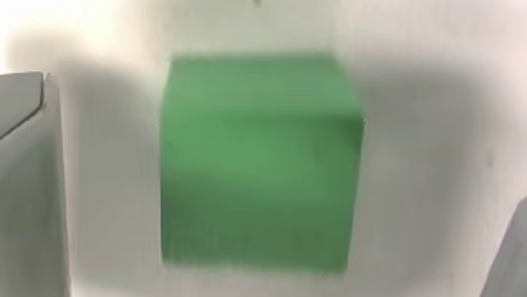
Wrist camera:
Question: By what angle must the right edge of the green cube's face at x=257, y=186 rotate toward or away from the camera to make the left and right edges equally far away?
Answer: turn it toward the camera by 7°

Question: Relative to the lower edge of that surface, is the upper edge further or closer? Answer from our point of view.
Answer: closer

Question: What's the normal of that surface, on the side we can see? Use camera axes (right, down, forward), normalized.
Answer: x=0.13, y=0.32, z=-0.94

